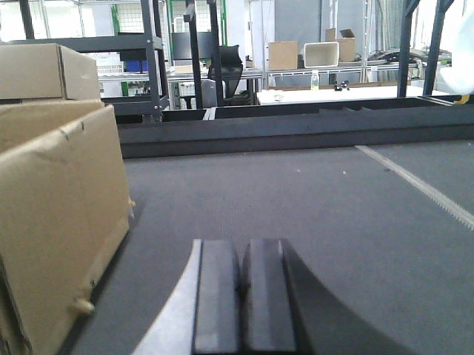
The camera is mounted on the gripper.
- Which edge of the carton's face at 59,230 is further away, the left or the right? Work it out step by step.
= Normal (right, down, forward): [1.00, -0.05, 0.02]
Result: the right edge
